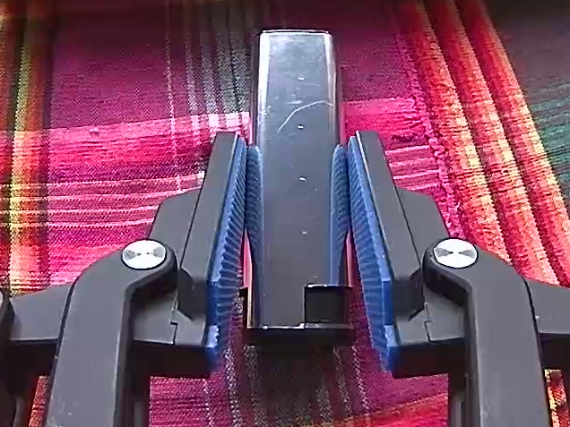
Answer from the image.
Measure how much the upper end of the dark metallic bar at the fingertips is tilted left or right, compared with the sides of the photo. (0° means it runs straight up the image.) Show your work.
Ends: upper [293, 30]; lower [297, 343]
Result: 1° left
